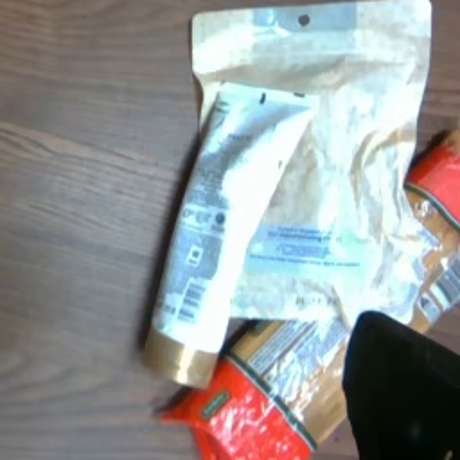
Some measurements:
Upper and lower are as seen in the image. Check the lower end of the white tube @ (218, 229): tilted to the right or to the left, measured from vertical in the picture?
Left.
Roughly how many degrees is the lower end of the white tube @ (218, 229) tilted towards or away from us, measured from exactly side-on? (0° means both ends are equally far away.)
Towards by 6 degrees.
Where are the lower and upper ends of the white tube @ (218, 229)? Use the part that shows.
(165, 375) and (269, 85)
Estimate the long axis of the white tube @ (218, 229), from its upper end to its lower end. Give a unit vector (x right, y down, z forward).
(-0.34, 0.94, -0.11)
